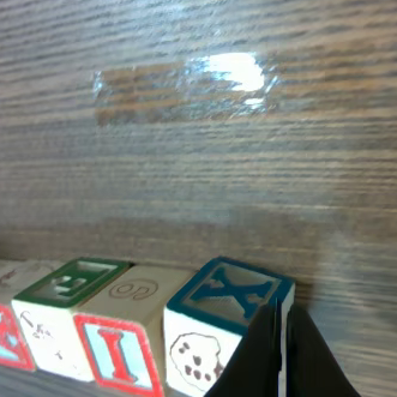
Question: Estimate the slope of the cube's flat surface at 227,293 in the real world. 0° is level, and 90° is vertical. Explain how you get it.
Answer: Normal (right, down, forward): (-0.04, -0.90, -0.44)
Up: (-0.52, 0.35, -0.78)
Result: 87°.

